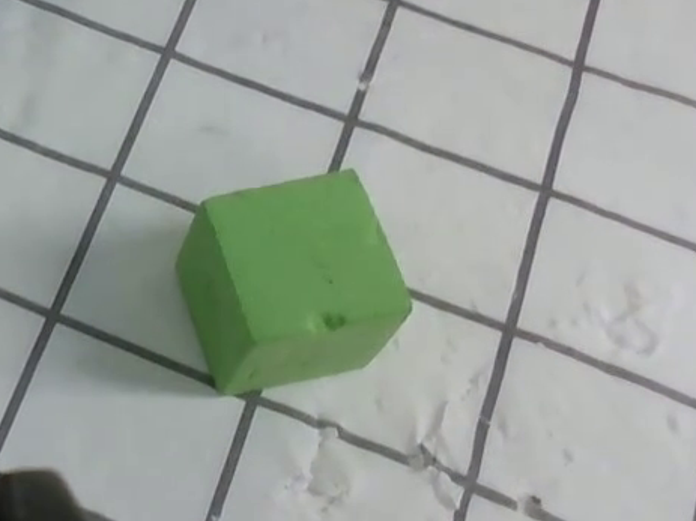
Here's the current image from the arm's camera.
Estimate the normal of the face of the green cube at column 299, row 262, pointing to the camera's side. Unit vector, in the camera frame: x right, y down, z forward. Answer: x=0.26, y=-0.43, z=-0.87
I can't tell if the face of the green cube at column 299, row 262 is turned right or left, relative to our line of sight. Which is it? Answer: Right
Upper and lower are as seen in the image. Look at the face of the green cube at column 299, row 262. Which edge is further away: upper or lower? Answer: The upper edge
